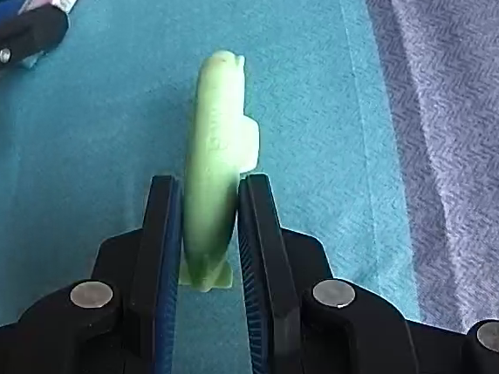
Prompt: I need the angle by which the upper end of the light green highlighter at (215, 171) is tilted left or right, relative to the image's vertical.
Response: 7 degrees right

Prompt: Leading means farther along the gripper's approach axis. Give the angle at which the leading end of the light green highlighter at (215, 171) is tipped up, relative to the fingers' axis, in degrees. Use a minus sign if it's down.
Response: 49

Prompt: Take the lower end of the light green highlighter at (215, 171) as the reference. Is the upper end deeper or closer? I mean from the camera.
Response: deeper

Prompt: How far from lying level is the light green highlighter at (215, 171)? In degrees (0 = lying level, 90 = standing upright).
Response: 5 degrees

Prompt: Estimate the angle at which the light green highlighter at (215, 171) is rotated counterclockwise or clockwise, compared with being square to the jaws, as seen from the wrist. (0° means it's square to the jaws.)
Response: 9 degrees clockwise

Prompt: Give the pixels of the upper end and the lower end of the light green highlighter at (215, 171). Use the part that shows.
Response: (228, 51) and (200, 290)

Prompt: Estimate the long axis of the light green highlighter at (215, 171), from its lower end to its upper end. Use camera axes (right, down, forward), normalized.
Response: (0.09, -0.98, 0.20)

